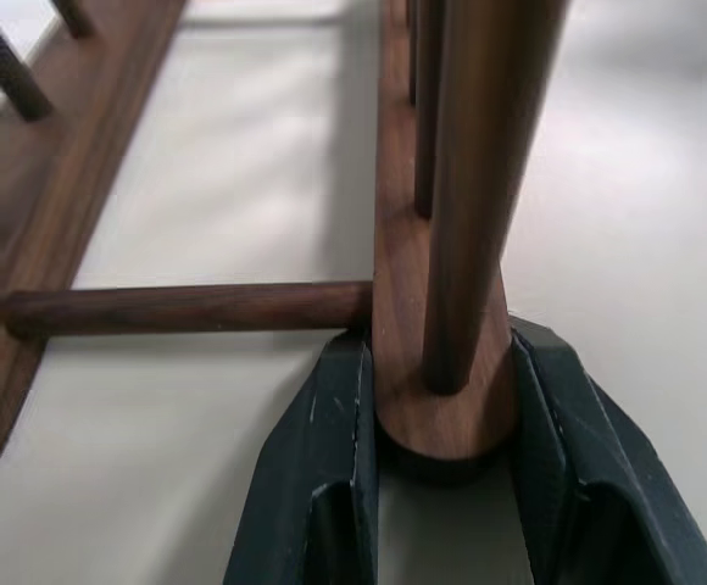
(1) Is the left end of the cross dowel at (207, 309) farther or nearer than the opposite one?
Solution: farther
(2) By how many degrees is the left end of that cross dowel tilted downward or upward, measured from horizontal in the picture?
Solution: downward by 1°
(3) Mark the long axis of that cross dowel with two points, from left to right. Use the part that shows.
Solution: (0, 314) and (371, 305)
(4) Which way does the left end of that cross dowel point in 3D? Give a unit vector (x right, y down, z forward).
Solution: x=-0.99, y=0.03, z=0.12
